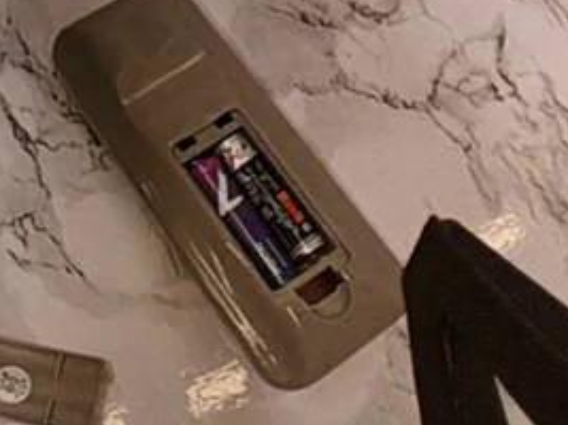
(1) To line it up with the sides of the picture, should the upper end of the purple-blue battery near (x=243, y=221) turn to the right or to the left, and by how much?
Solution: Turn it 36° right.
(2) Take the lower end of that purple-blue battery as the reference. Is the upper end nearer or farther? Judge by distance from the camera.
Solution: Farther.
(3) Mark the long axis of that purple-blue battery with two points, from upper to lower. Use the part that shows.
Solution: (x=198, y=158) and (x=289, y=283)
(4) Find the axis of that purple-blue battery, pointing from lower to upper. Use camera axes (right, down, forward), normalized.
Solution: (-0.60, -0.79, 0.13)
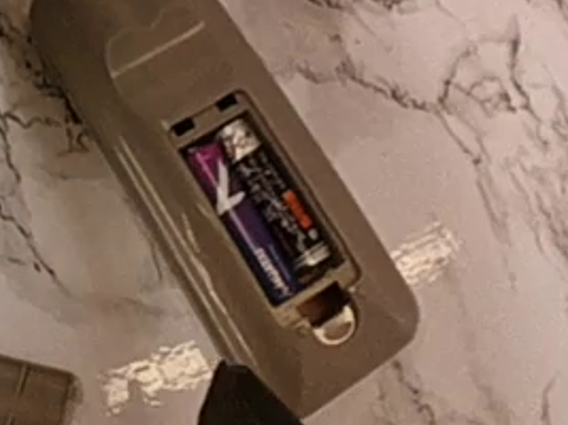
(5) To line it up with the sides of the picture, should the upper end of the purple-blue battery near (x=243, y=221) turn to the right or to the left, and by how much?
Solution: Turn it 32° right.
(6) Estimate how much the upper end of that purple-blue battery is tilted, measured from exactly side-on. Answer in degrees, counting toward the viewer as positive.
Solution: -5
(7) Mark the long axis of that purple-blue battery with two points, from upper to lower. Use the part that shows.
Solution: (x=195, y=143) and (x=290, y=298)
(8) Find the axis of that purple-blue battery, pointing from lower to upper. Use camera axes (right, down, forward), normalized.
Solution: (-0.54, -0.84, 0.06)
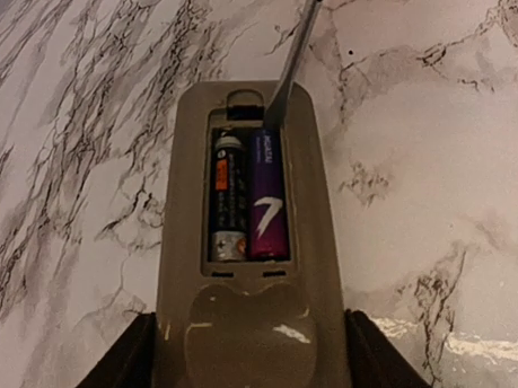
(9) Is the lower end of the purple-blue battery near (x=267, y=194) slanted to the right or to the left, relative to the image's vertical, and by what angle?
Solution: 2° right.
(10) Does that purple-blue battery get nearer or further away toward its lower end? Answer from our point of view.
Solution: Nearer.
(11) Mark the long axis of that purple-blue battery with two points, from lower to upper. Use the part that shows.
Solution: (x=269, y=259) and (x=264, y=128)
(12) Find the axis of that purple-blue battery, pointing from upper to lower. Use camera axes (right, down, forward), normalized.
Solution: (0.03, 0.86, -0.51)
